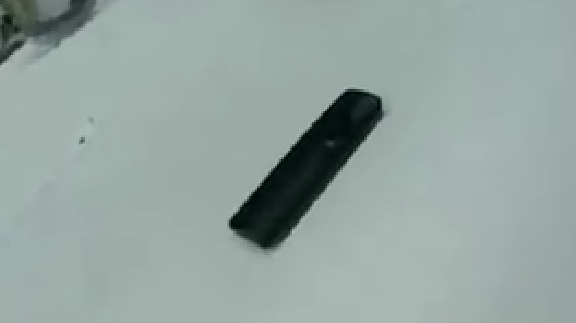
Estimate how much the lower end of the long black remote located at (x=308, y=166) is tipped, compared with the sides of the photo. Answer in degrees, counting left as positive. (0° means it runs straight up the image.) 39
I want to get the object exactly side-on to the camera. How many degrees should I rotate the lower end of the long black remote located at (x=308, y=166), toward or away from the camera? turn it away from the camera by 26 deg
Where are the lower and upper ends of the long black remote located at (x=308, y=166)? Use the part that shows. (x=249, y=242) and (x=370, y=91)
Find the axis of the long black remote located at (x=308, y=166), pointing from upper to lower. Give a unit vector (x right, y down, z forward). [-0.59, 0.71, -0.39]
